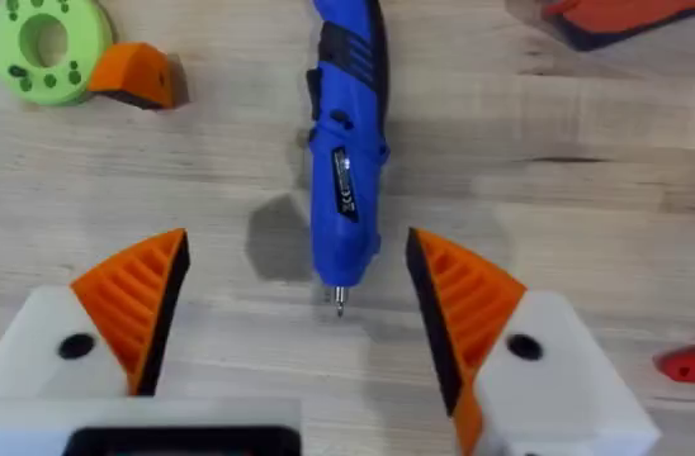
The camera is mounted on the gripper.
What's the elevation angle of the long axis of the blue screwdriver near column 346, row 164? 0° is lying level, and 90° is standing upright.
2°.

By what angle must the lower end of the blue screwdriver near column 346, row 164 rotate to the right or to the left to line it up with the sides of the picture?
Turn it to the right by 2°.

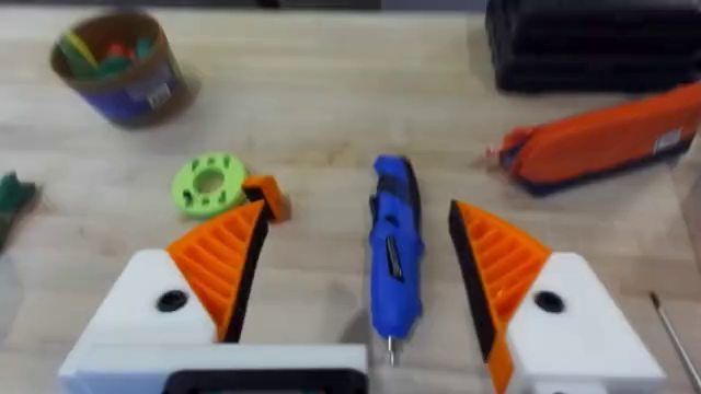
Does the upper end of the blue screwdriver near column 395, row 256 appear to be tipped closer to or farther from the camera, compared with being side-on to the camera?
Farther from the camera.

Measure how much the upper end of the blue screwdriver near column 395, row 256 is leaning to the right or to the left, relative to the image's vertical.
To the right by 1°.

